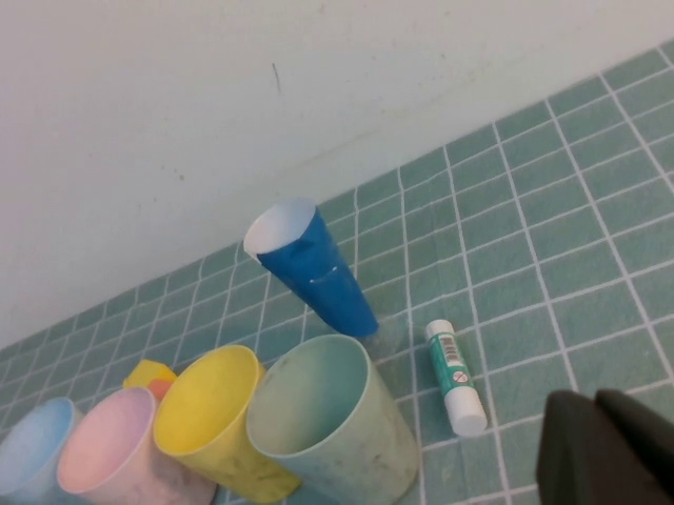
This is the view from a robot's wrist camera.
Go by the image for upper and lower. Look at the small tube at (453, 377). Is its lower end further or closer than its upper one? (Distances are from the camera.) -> Closer
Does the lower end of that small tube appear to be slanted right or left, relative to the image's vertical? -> Right
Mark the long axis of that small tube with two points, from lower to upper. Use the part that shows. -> (473, 436) and (434, 320)
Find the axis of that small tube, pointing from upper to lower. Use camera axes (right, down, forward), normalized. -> x=0.10, y=0.59, z=-0.80
